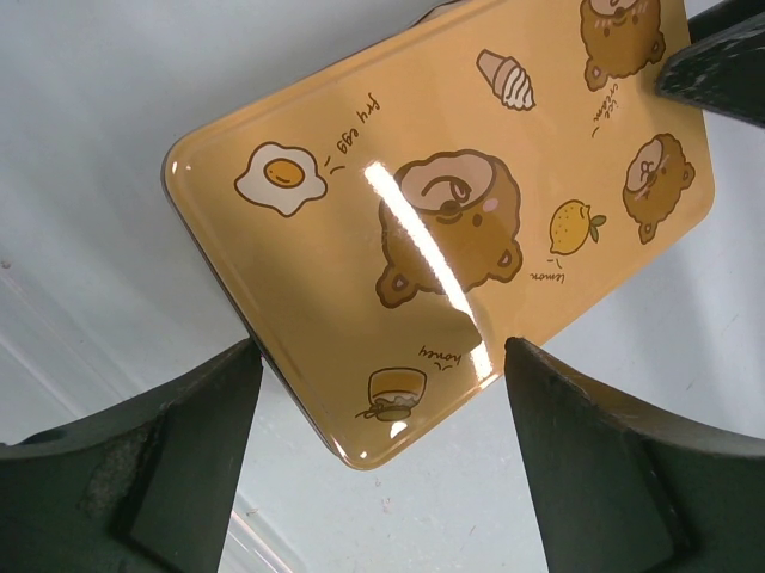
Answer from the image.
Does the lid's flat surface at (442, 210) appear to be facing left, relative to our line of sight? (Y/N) N
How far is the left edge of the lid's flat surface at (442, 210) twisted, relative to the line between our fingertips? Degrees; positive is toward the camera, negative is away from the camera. 25
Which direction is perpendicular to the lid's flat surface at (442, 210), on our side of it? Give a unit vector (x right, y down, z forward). [0.41, 0.20, -0.89]
